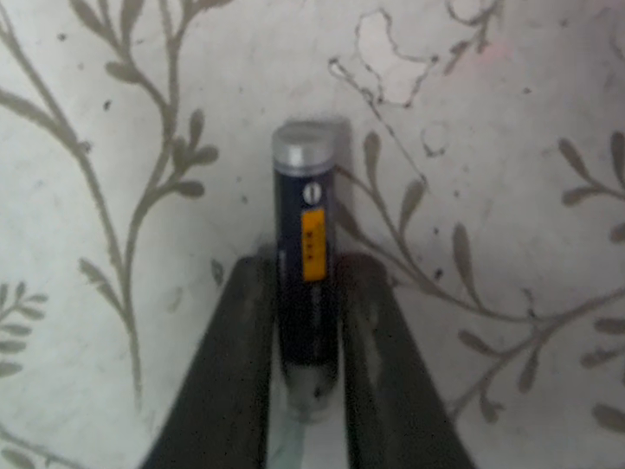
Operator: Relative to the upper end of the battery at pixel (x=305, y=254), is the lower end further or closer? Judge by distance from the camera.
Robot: further
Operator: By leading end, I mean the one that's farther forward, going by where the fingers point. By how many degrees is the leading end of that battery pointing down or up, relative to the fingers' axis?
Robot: up by 71 deg
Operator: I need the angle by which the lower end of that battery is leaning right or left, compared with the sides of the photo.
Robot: right by 2 deg
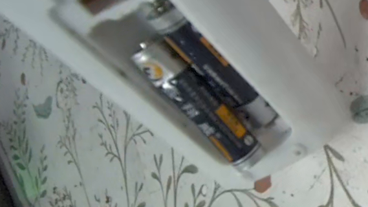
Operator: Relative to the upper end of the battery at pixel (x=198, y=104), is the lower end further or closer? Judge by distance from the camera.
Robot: further
